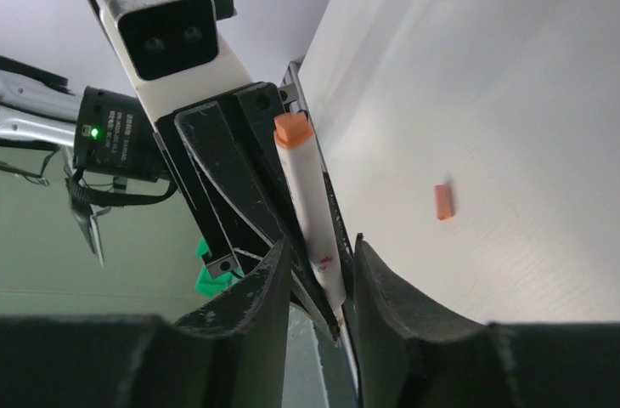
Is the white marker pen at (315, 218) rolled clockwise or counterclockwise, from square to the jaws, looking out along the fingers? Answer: counterclockwise
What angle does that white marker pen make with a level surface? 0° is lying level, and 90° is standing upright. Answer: 33°
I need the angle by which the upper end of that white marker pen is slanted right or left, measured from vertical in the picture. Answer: left by 14°
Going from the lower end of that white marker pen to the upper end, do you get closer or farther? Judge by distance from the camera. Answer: closer
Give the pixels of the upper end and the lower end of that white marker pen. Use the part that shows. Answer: (289, 112) and (341, 324)
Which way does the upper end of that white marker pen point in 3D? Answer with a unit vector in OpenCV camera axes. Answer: [-0.19, -0.76, -0.62]
